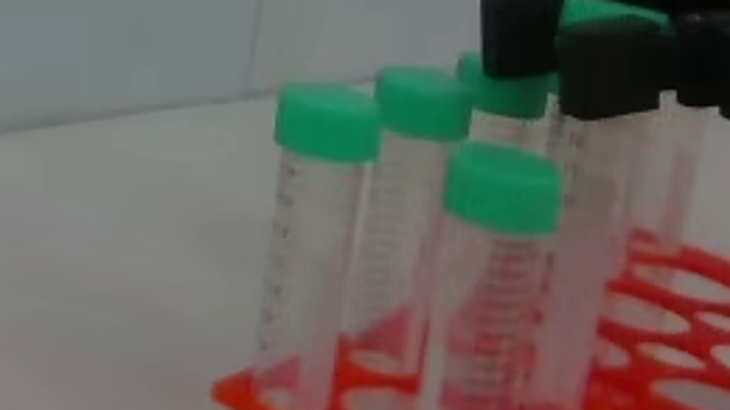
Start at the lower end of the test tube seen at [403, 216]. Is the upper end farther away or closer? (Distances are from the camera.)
Closer
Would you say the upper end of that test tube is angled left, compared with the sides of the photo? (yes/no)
No
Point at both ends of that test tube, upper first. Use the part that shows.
[430, 69] and [375, 370]
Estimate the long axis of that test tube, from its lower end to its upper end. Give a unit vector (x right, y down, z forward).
x=0.19, y=-0.92, z=-0.35
